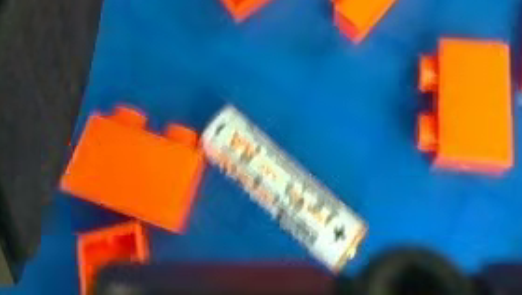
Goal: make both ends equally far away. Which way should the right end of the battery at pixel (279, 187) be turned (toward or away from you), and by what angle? Turn it 8° away from me.
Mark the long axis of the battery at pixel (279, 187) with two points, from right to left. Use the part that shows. (353, 255) and (209, 122)
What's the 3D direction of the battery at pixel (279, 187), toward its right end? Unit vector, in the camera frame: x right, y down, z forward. (0.75, 0.64, -0.18)
